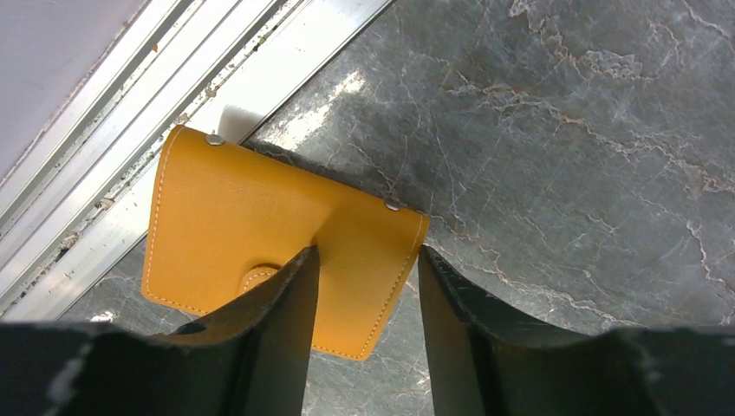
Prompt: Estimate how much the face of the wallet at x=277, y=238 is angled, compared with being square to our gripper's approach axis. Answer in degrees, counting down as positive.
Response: -29

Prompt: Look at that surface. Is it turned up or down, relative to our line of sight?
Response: down

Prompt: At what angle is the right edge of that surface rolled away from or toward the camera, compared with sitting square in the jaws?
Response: toward the camera by 1°

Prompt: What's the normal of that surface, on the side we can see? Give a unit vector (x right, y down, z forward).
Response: (-0.04, 0.37, -0.93)

